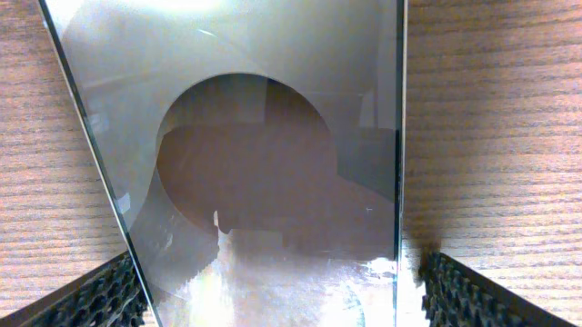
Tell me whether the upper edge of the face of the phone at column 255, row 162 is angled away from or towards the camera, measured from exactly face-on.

Towards

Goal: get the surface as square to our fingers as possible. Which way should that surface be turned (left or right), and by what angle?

Turn it 1° right

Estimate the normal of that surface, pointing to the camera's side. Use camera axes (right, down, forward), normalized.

[-0.02, 0.35, -0.94]

